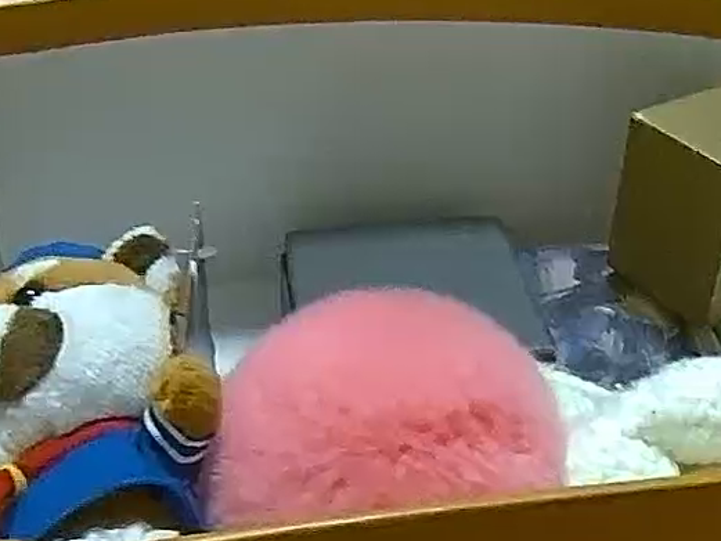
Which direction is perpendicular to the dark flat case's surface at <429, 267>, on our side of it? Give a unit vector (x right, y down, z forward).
x=0.03, y=-0.80, z=-0.60

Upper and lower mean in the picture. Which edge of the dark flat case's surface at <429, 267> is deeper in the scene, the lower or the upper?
upper

